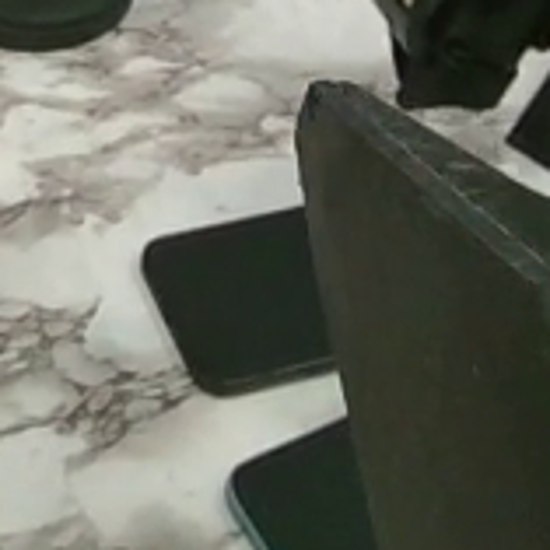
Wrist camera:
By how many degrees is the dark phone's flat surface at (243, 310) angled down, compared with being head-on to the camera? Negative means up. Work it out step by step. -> Normal (right, down, forward): (0.24, -0.58, -0.78)
Result: -35
